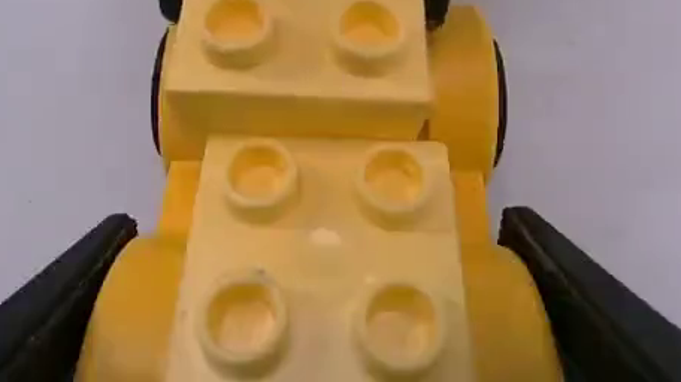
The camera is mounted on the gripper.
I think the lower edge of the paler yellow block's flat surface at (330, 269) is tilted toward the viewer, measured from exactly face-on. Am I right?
yes
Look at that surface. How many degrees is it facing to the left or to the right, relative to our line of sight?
0°
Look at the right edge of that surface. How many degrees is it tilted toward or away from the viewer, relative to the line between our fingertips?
0°
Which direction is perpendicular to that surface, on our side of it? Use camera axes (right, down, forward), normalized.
(0.02, -0.43, -0.90)
